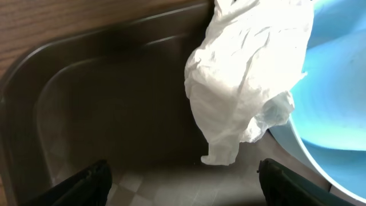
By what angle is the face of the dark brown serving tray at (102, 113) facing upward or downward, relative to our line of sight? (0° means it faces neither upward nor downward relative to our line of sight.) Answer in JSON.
{"direction": "up", "degrees": 3}
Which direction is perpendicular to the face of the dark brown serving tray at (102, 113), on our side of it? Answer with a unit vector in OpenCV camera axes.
(0.10, -0.10, -0.99)
